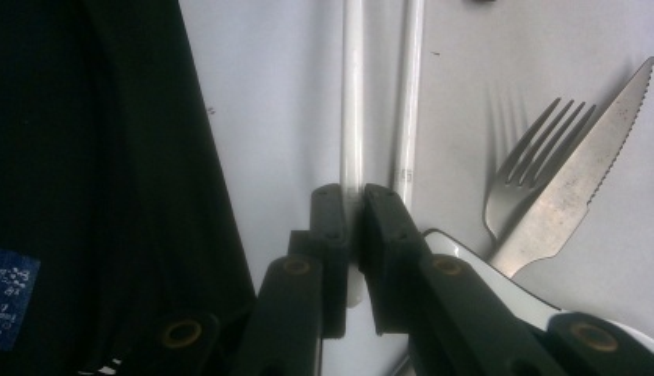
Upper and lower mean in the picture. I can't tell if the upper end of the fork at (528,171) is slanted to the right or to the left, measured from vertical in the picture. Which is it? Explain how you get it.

Ends: upper (578,100); lower (484,234)
Result: To the right.

